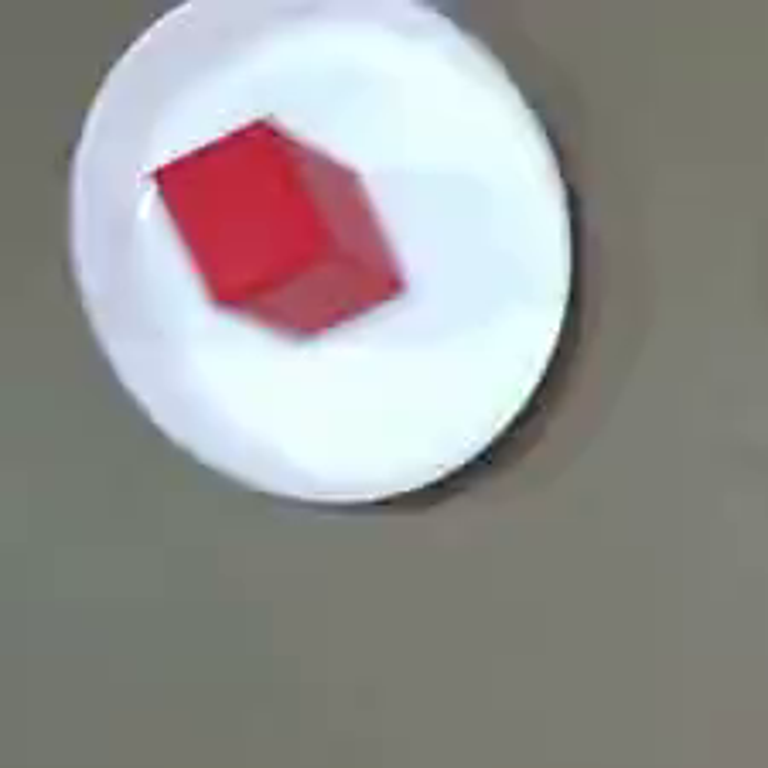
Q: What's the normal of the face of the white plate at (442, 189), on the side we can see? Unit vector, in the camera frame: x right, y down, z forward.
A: (-0.49, -0.18, -0.85)
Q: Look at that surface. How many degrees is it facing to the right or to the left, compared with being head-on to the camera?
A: 28° to the left
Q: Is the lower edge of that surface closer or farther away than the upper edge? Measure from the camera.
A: closer
